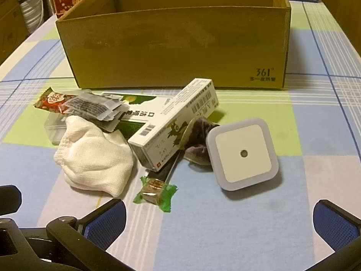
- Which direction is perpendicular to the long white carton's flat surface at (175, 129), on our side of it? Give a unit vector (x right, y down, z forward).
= (0.72, 0.18, -0.67)
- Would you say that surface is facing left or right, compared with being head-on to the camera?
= Right.
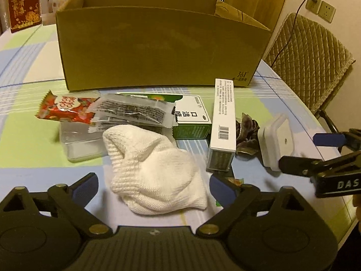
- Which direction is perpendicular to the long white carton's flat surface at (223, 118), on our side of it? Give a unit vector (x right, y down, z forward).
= (0.01, -0.65, -0.76)
